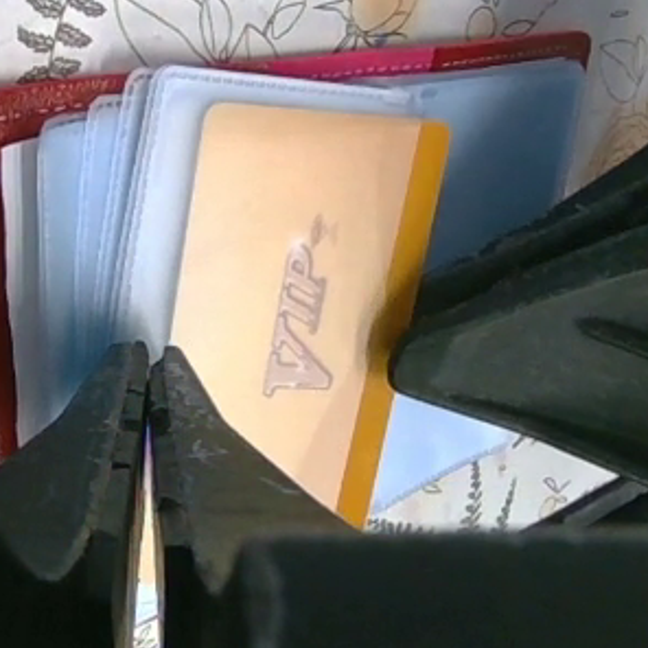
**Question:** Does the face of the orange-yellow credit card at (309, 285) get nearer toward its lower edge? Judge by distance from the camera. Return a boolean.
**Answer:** false

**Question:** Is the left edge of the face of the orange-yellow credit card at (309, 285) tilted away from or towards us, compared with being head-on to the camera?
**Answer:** towards

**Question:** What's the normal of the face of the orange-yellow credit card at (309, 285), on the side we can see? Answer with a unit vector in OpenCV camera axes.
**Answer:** (0.64, 0.35, -0.69)

